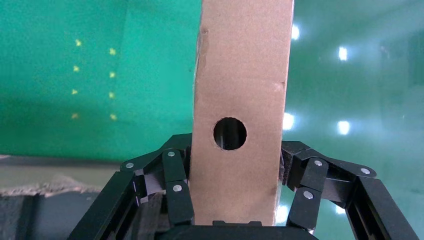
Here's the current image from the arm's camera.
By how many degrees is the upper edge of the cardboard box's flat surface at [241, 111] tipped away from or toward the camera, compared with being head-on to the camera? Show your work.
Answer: Normal (right, down, forward): (-0.05, 0.08, -1.00)
Result: 2° toward the camera
